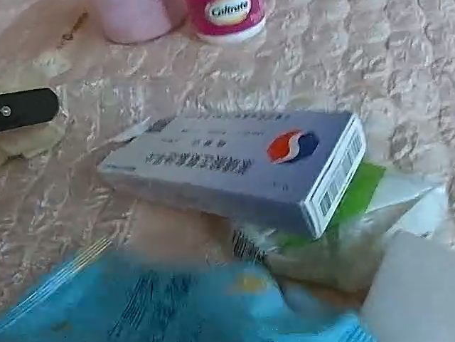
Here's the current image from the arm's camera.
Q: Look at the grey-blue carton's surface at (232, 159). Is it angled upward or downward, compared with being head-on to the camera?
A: upward
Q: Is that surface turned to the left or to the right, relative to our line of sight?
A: to the left
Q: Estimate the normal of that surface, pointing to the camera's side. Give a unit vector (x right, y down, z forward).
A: x=-0.42, y=-0.69, z=-0.59
